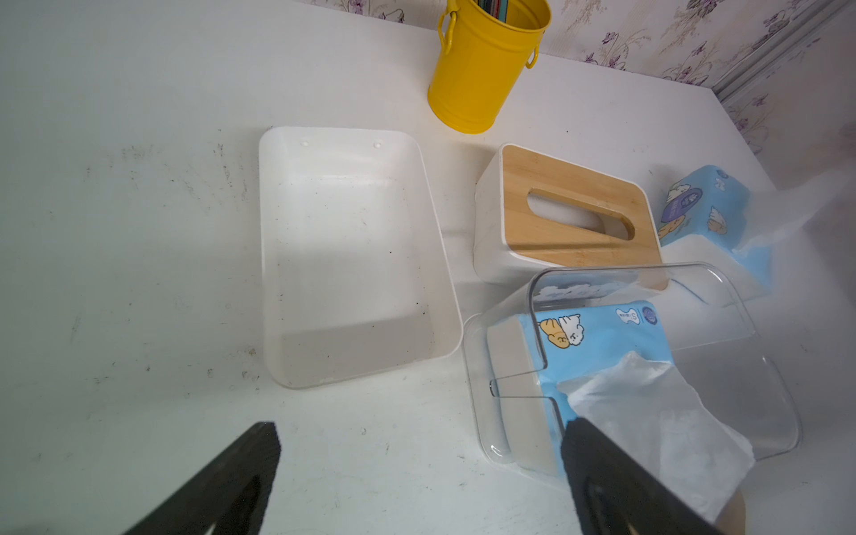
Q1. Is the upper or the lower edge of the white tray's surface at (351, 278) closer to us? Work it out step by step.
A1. Normal (right, down, forward): [0.28, -0.38, -0.88]
Result: lower

